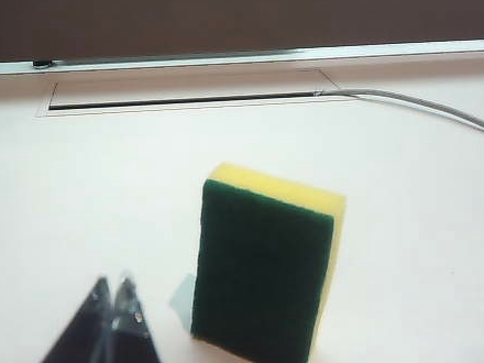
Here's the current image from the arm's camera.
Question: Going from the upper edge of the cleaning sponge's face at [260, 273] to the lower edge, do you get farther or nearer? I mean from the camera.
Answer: Farther

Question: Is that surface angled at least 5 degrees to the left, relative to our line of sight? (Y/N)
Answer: Y

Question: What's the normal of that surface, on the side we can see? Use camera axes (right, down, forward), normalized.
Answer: [-0.33, 0.39, -0.86]

